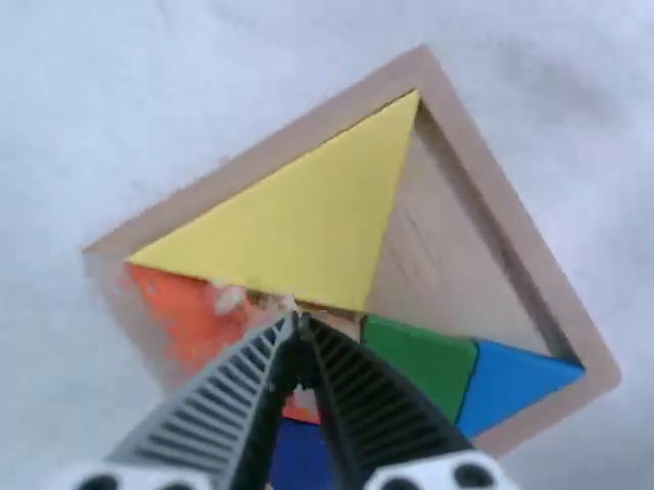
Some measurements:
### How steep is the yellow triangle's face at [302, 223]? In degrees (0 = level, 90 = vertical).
2°

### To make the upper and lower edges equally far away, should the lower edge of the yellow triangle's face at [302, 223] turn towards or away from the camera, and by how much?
0°

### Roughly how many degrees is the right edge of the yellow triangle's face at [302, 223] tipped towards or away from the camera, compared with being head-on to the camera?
0°

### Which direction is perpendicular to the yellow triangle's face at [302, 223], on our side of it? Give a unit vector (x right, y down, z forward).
(0.05, 0.04, -1.00)

